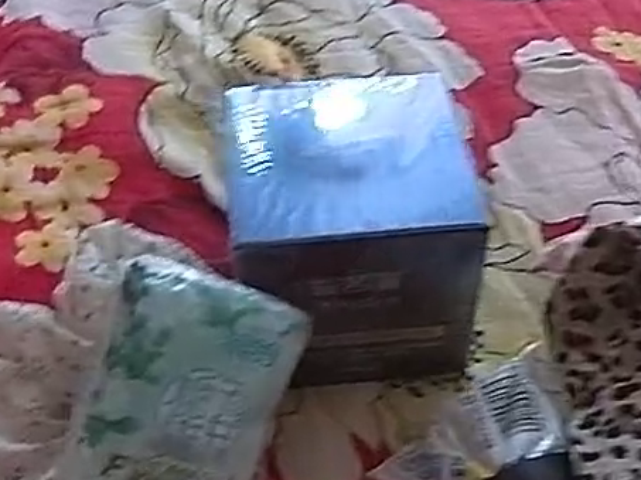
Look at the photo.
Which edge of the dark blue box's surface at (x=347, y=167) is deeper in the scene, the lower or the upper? The upper edge.
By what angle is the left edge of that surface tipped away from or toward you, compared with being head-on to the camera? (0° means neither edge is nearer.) 0°.
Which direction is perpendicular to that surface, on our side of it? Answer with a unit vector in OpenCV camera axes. (-0.03, -0.66, -0.75)
